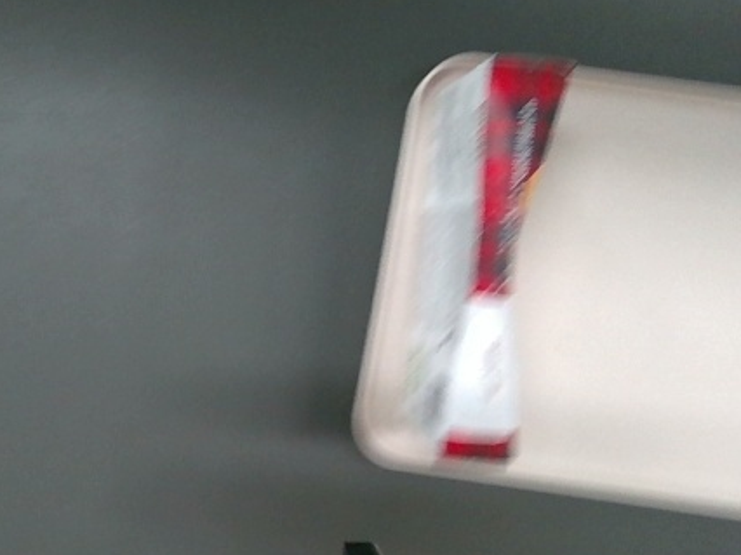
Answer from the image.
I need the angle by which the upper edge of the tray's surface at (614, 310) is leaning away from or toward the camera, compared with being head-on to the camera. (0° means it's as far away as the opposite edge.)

Toward by 6°.

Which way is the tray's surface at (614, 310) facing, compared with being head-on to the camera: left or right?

Right.

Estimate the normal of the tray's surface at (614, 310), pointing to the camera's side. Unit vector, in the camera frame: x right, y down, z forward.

[0.23, 0.04, -0.97]

